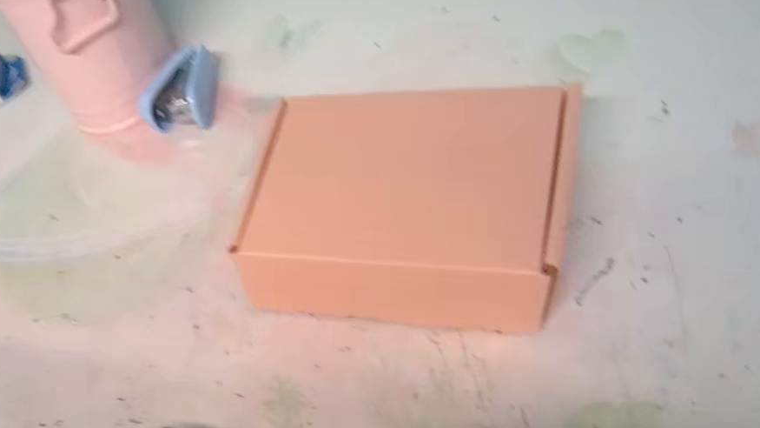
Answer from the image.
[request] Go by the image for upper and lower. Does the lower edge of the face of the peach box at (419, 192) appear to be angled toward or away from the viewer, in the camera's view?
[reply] Toward the viewer
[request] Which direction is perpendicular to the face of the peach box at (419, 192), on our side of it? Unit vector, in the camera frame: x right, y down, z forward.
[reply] (-0.13, -0.65, -0.75)
